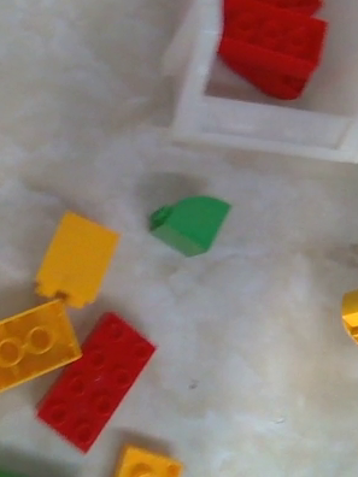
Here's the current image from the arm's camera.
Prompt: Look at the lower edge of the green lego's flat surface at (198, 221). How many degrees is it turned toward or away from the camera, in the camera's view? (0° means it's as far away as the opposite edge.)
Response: Toward by 7°.

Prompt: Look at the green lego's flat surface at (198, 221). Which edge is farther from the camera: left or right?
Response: Right.

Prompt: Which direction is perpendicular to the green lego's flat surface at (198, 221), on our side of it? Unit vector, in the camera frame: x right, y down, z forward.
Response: [0.32, -0.08, -0.94]

